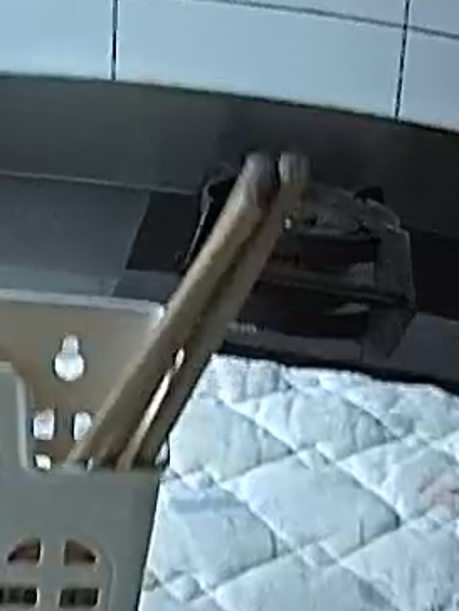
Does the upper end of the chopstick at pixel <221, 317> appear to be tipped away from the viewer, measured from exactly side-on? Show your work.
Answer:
Ends: upper <311, 160>; lower <127, 472>
Axis, lower to upper (right, down, forward): [0.36, -0.60, -0.71]
Result: No
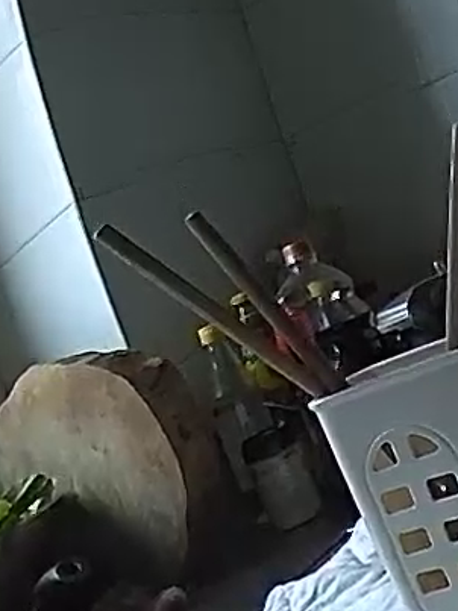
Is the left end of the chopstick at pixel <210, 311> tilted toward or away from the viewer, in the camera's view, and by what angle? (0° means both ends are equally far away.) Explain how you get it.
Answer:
Ends: left <94, 229>; right <326, 396>
Axis, right to left (right, down, forward): [-0.78, -0.60, -0.18]
Result: Toward by 10 deg
